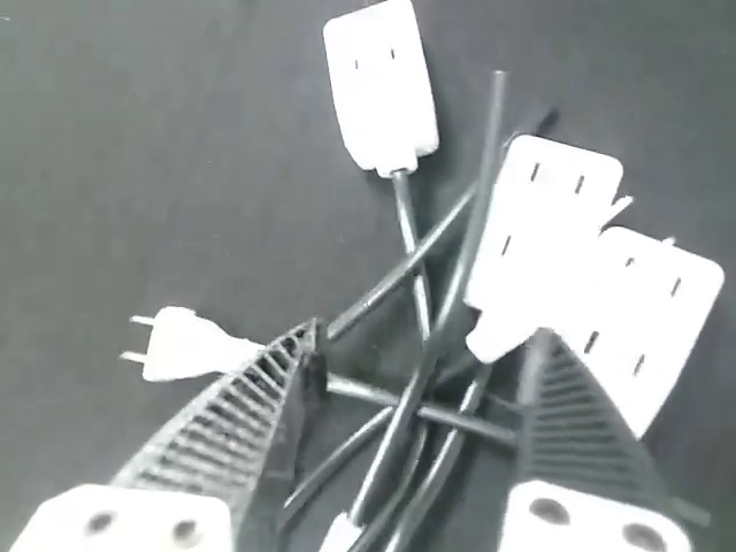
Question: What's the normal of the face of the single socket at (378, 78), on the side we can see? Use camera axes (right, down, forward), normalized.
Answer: (-0.23, -0.12, -0.97)

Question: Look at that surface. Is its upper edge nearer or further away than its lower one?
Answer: Further away

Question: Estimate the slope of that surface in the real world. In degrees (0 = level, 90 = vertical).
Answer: 4°

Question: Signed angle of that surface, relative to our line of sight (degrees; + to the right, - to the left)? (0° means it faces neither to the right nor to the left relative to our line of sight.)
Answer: -14

